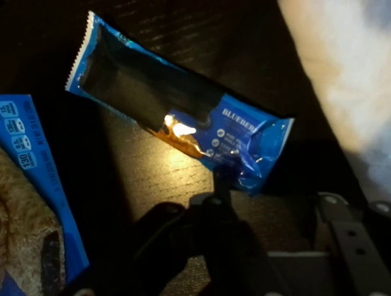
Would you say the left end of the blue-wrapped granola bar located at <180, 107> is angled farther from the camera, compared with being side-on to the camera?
yes
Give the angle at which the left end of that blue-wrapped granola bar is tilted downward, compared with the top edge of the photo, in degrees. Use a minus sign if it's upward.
-27
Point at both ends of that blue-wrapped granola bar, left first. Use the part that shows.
<69, 50> and <280, 159>
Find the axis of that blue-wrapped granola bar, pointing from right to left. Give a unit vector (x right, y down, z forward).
(-0.83, -0.46, 0.31)
